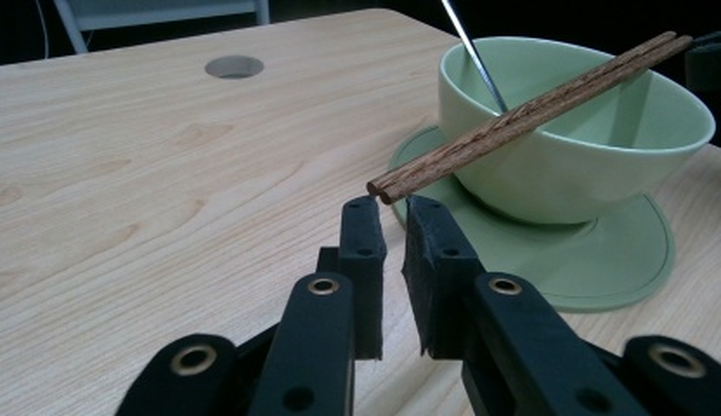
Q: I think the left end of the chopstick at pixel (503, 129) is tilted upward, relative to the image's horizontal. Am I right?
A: no
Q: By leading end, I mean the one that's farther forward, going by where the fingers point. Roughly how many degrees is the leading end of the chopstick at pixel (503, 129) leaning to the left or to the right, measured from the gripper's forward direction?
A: to the right by 58°
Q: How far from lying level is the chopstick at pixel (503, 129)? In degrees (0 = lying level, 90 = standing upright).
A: 5°
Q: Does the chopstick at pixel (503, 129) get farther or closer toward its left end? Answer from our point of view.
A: closer
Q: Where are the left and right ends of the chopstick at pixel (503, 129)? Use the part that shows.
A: (371, 197) and (689, 32)
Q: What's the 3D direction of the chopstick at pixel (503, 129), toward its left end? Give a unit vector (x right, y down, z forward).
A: x=-0.80, y=0.42, z=-0.42
